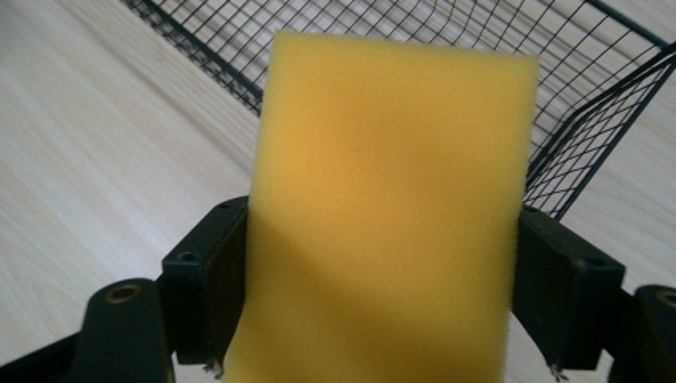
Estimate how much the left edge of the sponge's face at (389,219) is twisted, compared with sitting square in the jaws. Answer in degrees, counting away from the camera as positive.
4

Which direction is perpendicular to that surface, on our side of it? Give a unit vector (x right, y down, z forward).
x=-0.06, y=0.02, z=-1.00

